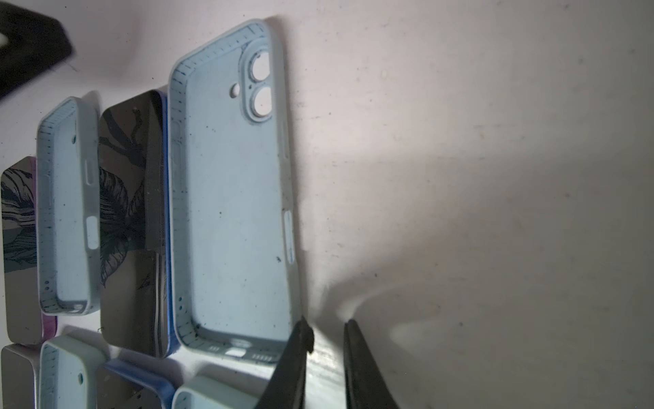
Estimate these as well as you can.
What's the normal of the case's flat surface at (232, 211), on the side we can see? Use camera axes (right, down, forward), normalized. x=-0.35, y=-0.02, z=-0.94
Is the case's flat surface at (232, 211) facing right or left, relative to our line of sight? Left
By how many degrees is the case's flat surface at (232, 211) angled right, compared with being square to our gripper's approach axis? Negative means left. -24
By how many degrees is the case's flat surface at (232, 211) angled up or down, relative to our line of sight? 0°
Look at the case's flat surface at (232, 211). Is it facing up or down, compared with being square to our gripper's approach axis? Up
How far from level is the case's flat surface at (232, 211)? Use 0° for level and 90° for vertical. 1°
